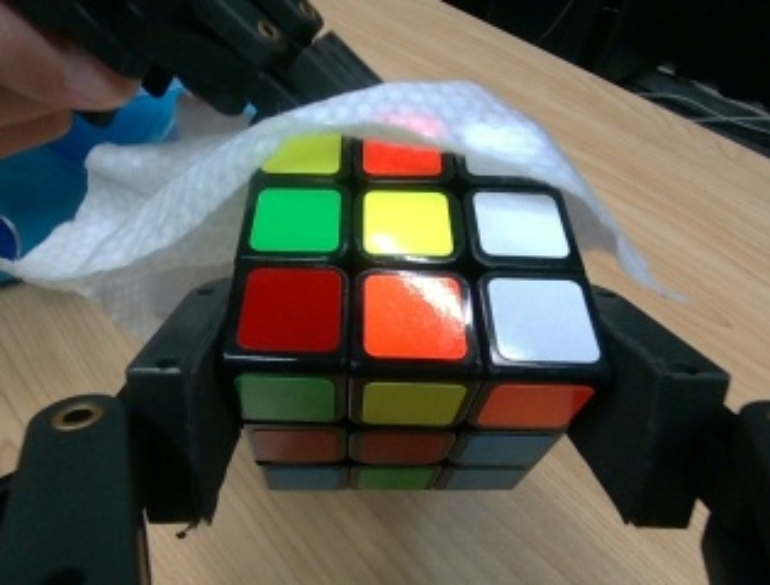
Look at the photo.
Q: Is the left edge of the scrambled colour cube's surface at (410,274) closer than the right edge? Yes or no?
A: Yes.
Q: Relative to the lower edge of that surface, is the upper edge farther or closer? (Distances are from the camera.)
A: Farther.
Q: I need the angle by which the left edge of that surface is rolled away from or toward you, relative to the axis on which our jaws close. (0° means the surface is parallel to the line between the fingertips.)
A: 3 degrees toward me.
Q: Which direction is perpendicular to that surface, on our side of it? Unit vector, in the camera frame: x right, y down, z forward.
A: x=0.11, y=-0.59, z=-0.80
